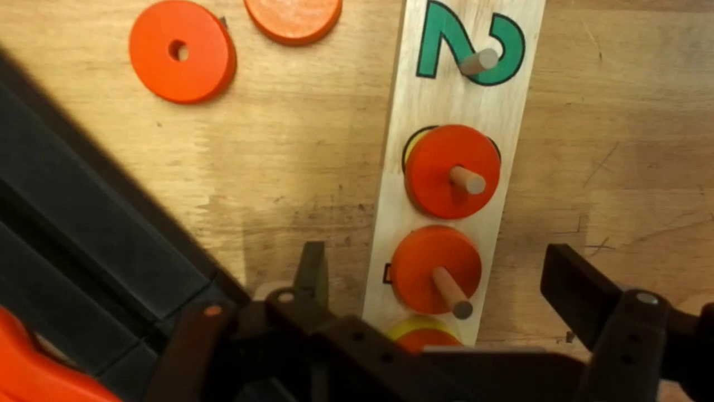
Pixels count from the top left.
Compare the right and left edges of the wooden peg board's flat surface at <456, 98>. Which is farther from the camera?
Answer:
right
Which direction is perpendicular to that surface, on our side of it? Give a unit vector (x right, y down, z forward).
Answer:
[0.09, 0.21, -0.97]
